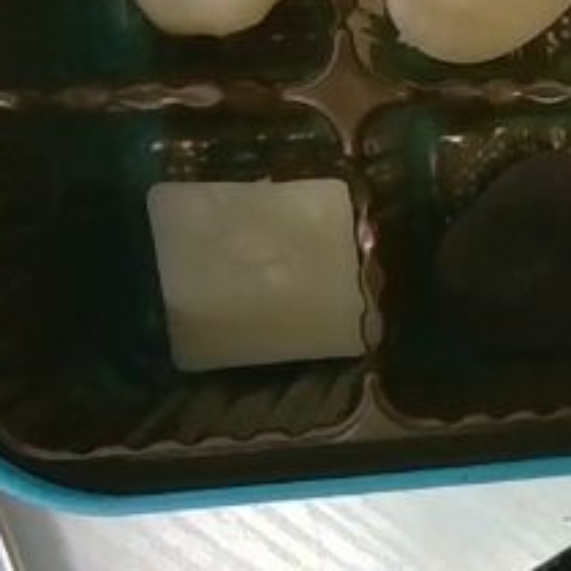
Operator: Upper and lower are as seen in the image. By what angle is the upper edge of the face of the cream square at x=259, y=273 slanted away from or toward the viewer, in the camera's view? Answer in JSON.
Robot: {"direction": "toward", "degrees": 7}
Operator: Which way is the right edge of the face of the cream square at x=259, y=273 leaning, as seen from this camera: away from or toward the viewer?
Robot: toward
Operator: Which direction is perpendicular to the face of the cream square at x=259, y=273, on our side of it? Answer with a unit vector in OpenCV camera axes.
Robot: (-0.18, 0.12, -0.98)
